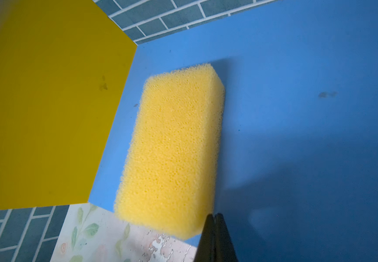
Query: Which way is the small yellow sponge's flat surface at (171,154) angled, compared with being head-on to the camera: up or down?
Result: Up
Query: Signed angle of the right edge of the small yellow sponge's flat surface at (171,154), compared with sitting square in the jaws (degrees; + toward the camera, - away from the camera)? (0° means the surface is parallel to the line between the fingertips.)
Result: 22
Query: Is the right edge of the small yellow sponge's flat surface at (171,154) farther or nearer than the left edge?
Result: Nearer
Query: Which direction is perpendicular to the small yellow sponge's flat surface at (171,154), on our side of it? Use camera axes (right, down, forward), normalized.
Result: [-0.51, -0.32, -0.80]
